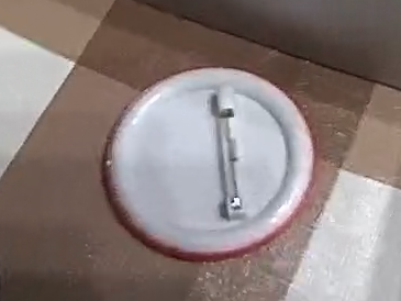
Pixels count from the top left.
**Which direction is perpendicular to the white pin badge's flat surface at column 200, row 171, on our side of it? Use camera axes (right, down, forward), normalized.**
[-0.09, -0.39, -0.92]

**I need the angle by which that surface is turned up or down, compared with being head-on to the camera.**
up by 21°

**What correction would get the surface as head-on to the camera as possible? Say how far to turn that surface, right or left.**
turn it right by 6°

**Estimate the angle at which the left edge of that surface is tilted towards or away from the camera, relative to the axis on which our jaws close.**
away by 3°

